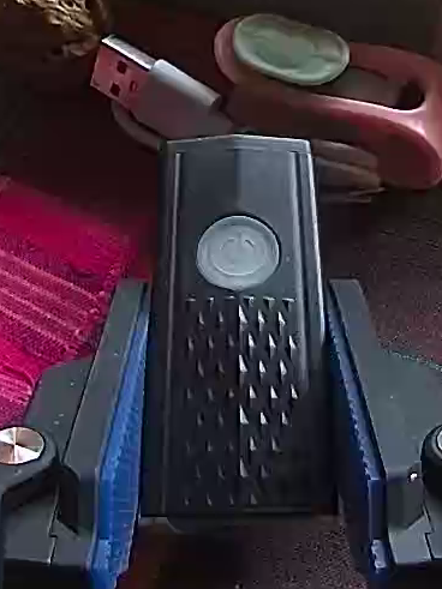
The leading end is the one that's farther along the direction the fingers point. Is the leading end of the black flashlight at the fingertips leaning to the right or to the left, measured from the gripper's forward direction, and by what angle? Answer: to the right by 3°
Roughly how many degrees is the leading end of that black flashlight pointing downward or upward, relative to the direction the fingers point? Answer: upward by 37°
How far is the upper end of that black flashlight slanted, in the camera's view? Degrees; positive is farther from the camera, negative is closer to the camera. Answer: 24
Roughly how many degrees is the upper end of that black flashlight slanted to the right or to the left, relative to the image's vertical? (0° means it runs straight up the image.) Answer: to the right by 2°
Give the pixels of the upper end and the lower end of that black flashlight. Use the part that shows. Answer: (250,136) and (234,527)
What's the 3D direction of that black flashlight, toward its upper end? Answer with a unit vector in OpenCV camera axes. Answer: (0.05, -0.91, 0.42)
